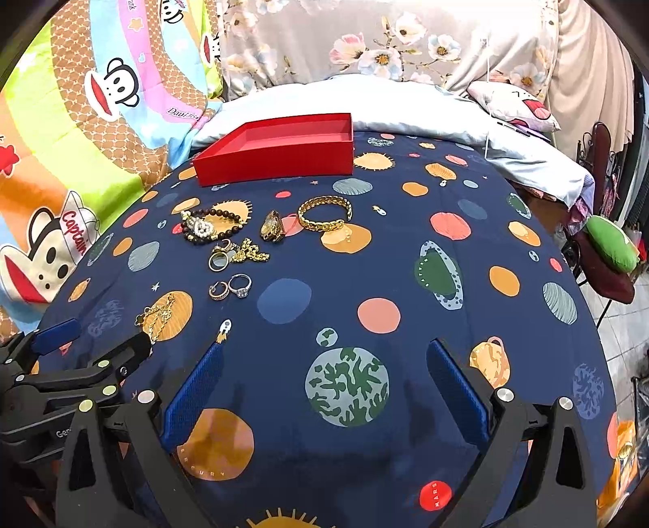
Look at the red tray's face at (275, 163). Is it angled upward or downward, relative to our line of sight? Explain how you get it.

Normal (right, down, forward): [-0.08, 0.71, -0.70]
Result: Downward

